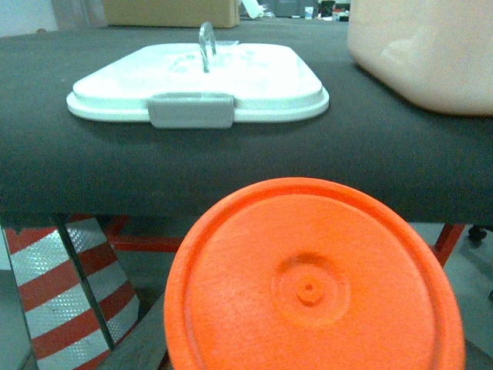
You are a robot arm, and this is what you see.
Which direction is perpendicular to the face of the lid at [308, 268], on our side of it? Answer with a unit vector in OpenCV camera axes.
x=0.01, y=-0.26, z=-0.96

